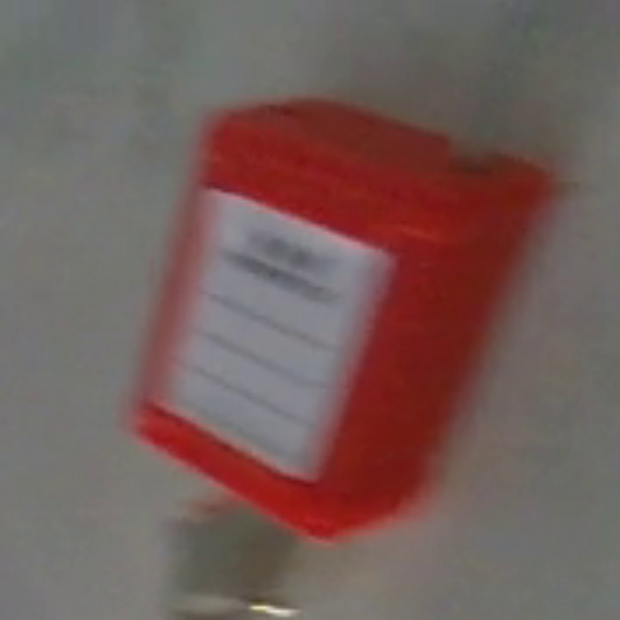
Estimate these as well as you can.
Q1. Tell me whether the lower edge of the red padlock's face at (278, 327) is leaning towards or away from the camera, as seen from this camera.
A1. away

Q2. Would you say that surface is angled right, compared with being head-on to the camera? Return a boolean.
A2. false

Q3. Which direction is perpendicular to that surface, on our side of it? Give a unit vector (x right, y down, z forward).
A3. x=-0.63, y=0.12, z=-0.77

